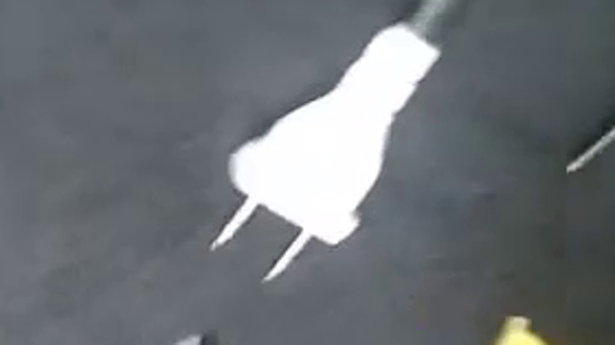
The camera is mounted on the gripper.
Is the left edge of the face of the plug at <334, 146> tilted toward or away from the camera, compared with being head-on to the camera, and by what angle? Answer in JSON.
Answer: {"direction": "toward", "degrees": 6}
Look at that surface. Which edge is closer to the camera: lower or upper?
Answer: the upper edge
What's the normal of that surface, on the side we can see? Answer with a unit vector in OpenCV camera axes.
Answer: [0.06, 0.48, -0.88]
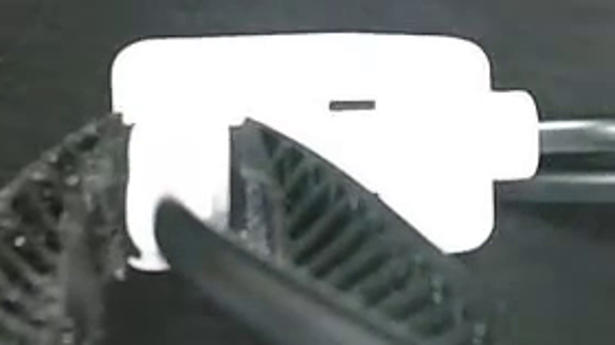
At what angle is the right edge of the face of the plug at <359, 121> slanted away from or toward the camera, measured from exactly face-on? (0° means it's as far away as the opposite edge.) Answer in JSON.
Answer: {"direction": "away", "degrees": 5}
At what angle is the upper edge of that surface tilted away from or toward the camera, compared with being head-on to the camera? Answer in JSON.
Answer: {"direction": "away", "degrees": 7}
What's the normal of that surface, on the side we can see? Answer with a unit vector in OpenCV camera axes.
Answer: [0.04, -0.06, -1.00]
